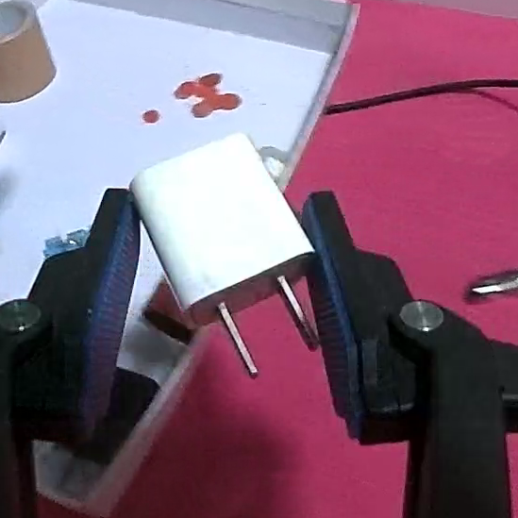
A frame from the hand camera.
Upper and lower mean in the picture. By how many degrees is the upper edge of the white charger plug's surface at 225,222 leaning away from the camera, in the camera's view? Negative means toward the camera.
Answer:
21
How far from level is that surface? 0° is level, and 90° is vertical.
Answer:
11°
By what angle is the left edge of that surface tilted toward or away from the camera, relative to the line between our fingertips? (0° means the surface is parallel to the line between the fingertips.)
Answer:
5° away
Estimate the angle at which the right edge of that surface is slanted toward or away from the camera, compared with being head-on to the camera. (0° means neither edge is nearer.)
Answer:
4° toward
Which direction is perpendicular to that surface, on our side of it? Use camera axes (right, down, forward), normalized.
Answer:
(-0.02, -0.30, -0.95)
